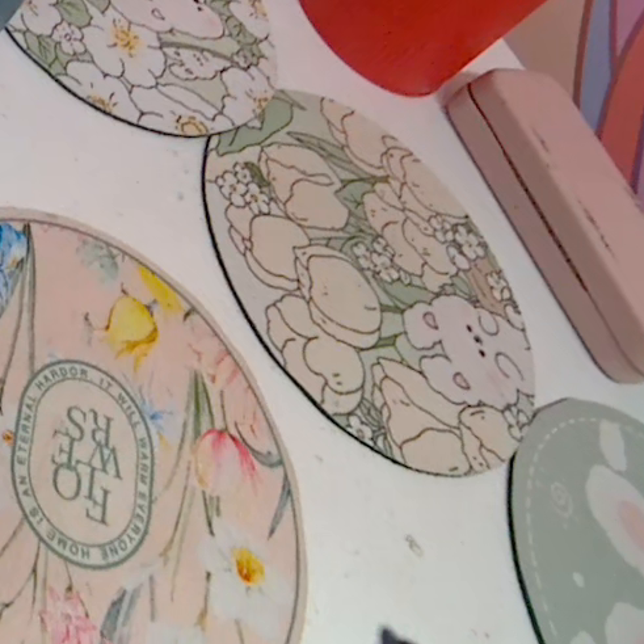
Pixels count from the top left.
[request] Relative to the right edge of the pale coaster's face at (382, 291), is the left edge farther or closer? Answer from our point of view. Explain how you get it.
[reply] Normal (right, down, forward): [0.67, -0.44, -0.60]
Result: closer
